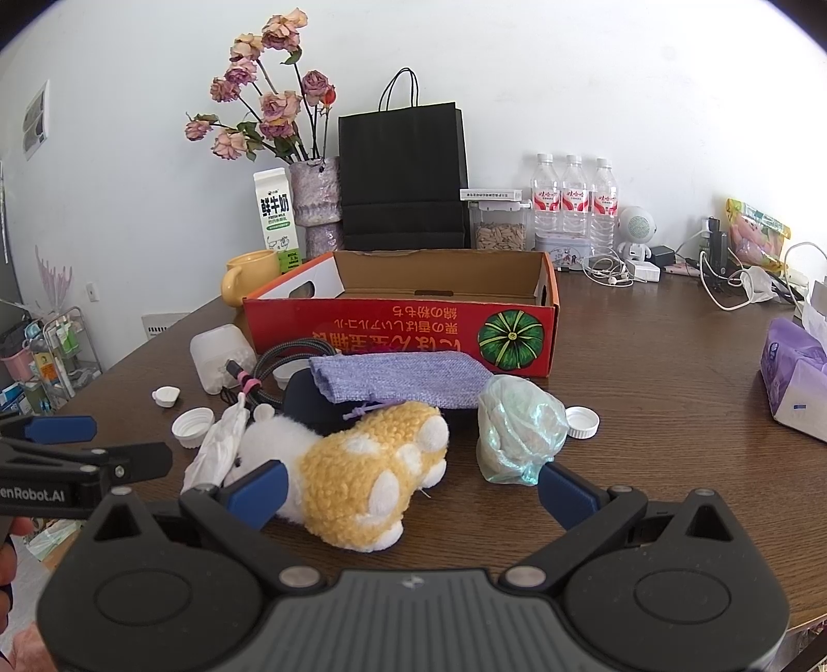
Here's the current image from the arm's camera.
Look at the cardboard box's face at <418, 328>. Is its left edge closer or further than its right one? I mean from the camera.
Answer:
Further
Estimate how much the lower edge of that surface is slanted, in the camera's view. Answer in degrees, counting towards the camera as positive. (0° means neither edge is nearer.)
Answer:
-27
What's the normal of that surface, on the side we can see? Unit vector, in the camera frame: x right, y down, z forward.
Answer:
[-0.27, 0.45, -0.85]
